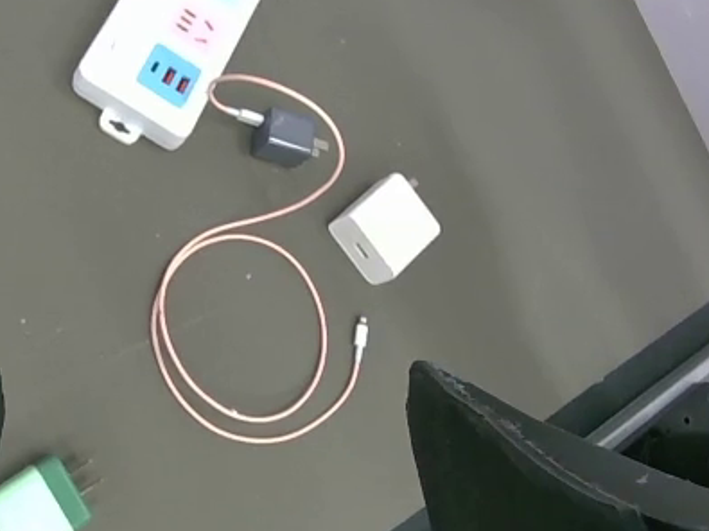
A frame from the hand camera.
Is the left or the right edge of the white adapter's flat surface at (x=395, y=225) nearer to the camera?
Left.
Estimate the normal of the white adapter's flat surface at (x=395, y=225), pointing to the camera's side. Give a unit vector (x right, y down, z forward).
x=0.52, y=-0.21, z=-0.82
